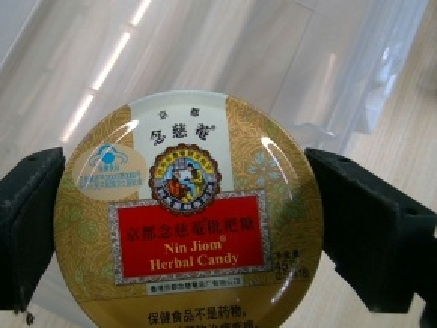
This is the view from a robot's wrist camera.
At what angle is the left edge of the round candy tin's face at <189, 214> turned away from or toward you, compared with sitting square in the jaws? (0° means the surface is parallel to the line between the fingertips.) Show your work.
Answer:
Normal (right, down, forward): [0.18, 0.02, -0.98]
Line between the fingertips: [0.98, 0.00, 0.19]
Result: Away by 1 degree.
